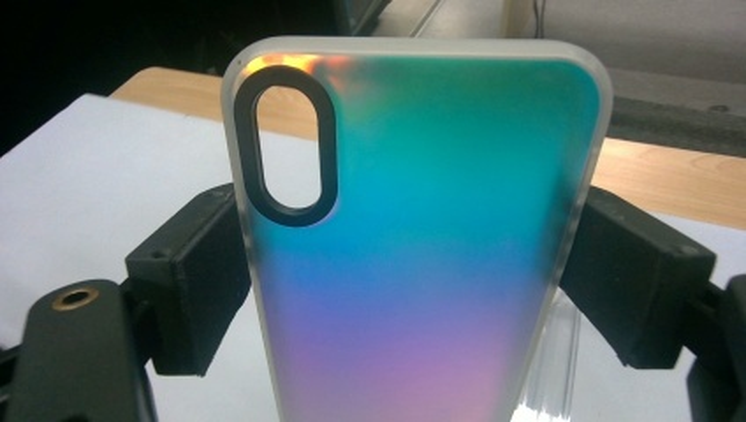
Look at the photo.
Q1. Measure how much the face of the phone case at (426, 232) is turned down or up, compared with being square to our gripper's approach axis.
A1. down by 9°

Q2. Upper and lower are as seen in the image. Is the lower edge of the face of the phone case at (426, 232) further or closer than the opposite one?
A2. further

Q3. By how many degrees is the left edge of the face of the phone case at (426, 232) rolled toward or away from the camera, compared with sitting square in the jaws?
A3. 0°

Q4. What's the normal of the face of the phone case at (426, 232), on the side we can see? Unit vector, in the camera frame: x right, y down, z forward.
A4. (0.00, 0.46, -0.89)

